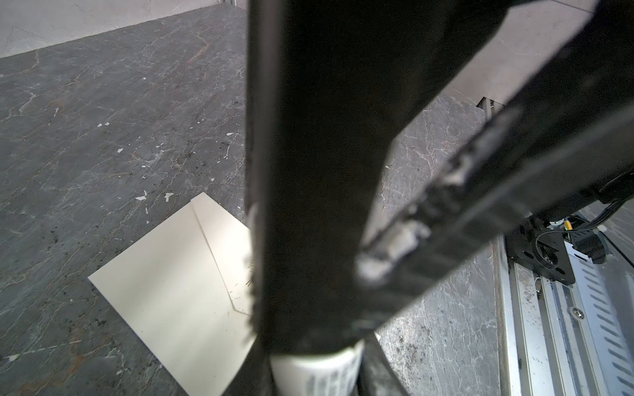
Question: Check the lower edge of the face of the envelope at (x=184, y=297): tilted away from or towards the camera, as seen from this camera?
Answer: towards

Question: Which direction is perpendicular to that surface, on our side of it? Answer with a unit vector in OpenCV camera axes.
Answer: [0.17, -0.57, -0.80]

